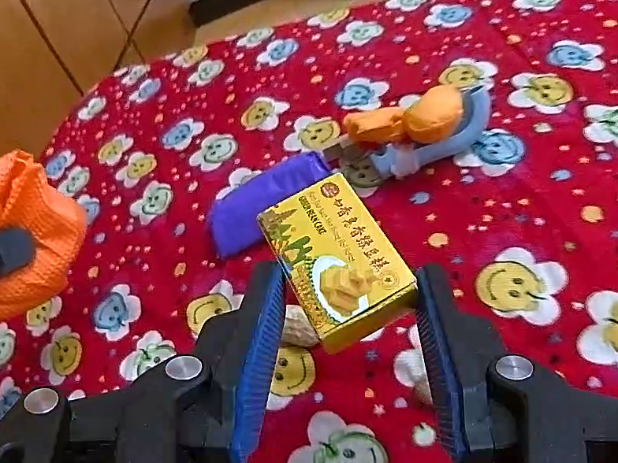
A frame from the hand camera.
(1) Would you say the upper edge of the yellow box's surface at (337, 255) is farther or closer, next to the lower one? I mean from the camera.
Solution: farther
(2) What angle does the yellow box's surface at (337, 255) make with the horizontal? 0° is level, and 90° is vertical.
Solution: 14°
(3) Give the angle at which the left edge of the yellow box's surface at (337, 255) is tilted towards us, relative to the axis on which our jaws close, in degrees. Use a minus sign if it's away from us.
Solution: -5
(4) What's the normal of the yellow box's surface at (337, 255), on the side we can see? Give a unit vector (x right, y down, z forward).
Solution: x=-0.16, y=-0.52, z=-0.84
